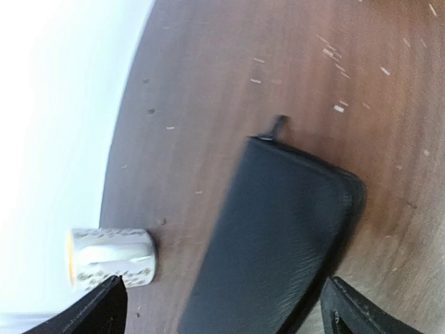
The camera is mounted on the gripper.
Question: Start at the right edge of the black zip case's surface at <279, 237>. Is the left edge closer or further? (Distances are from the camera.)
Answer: further

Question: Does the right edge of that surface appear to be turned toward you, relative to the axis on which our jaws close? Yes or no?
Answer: yes

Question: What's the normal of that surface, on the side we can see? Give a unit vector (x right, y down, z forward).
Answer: (-0.73, -0.17, -0.67)

